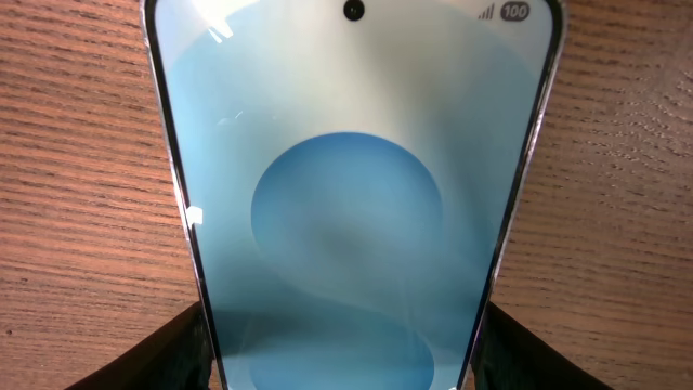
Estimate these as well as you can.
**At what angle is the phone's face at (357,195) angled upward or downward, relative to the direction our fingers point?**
Upward by 1°.

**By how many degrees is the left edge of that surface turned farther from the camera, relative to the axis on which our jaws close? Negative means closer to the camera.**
-2

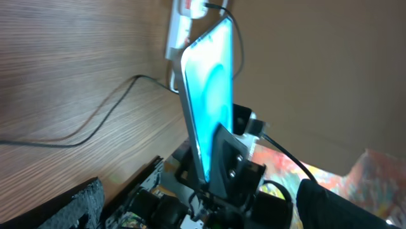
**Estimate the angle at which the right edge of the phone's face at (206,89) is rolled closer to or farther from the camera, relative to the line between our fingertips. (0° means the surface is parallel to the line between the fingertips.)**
Farther from the camera by 57°.

